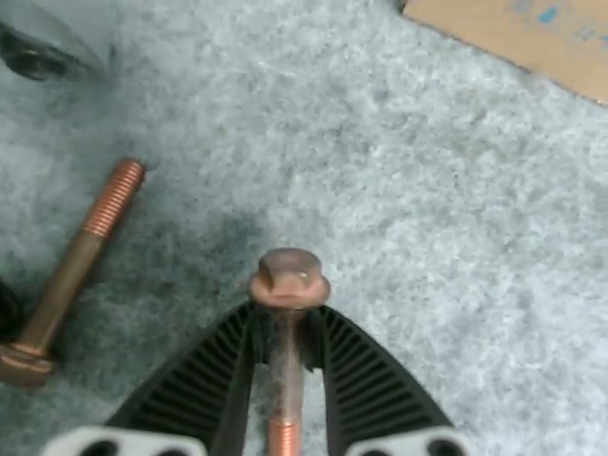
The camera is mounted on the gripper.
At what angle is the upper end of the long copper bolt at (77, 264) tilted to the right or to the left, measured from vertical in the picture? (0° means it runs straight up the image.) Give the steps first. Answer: Ends: upper (134, 160); lower (13, 384)
Result: 28 degrees to the right
